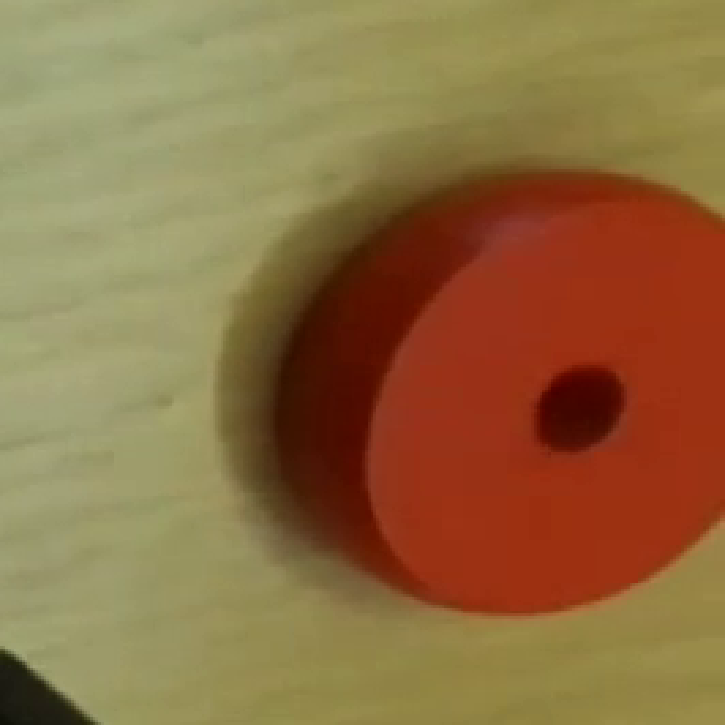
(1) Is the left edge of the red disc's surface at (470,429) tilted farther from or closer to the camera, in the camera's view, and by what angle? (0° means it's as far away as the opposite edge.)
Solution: 39° closer
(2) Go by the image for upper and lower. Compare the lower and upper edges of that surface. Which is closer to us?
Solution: upper
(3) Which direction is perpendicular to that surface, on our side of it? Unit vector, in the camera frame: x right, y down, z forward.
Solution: (0.58, 0.27, -0.77)
